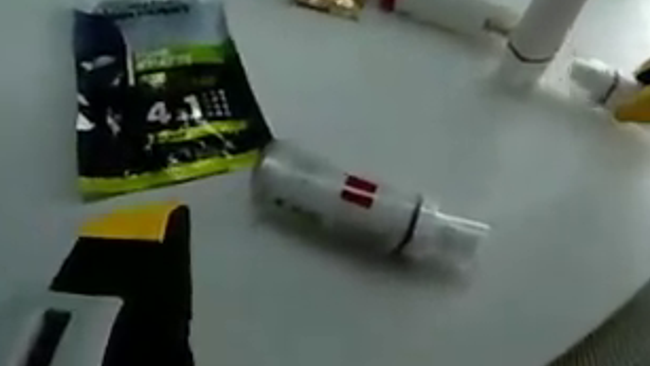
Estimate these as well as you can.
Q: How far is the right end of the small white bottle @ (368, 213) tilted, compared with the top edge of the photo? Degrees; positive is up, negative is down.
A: -21
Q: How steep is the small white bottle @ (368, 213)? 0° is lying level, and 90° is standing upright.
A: 0°.
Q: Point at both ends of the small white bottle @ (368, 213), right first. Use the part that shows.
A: (481, 252) and (258, 164)
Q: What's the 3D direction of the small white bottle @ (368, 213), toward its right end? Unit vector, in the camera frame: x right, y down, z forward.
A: [0.92, 0.39, -0.08]
